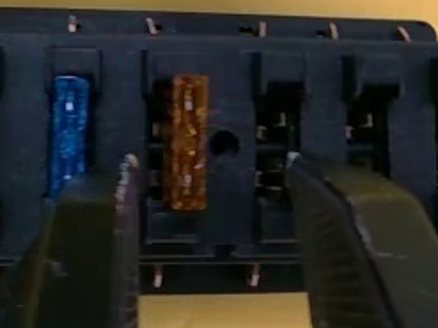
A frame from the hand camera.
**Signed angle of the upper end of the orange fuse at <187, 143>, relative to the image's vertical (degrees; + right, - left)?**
4

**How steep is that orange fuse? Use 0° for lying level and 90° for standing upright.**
0°

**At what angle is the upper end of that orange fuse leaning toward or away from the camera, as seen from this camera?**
5° away

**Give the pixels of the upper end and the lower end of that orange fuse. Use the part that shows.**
<192, 75> and <182, 210>

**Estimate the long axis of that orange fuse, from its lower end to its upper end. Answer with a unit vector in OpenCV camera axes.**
[0.07, -1.00, 0.06]

